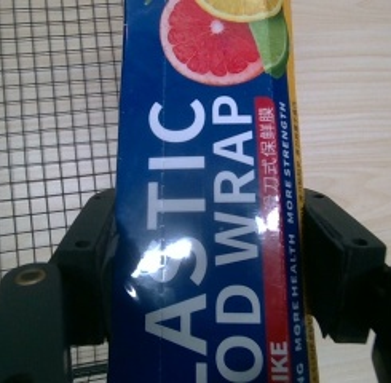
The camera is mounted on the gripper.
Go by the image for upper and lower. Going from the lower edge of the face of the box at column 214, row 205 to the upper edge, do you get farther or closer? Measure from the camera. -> Farther
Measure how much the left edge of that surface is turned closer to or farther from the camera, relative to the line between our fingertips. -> Farther from the camera by 3 degrees
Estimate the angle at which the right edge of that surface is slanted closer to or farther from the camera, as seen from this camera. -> Farther from the camera by 4 degrees
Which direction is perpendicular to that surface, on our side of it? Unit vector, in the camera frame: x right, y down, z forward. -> (0.01, -0.22, -0.98)
